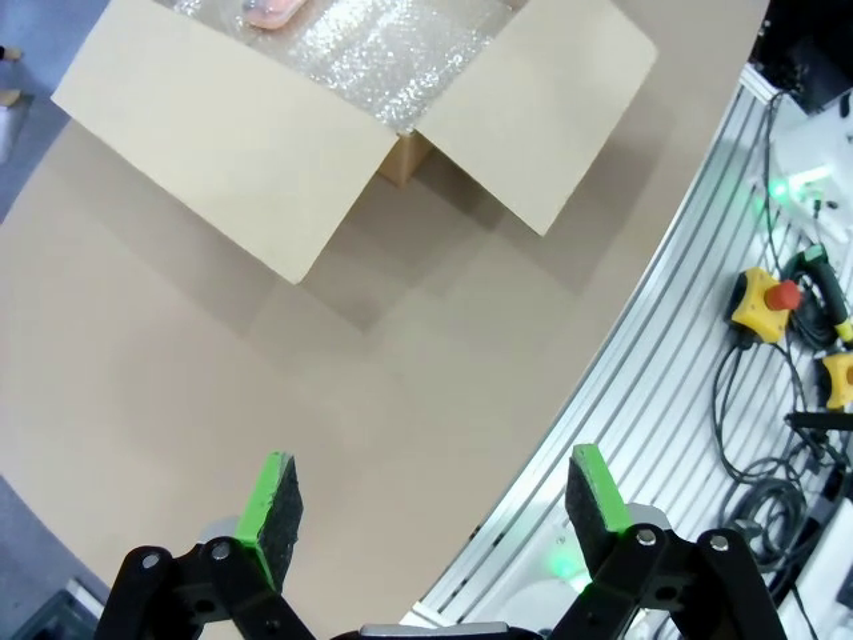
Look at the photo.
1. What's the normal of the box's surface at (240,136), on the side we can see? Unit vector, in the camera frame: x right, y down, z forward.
(-0.05, 0.08, -1.00)
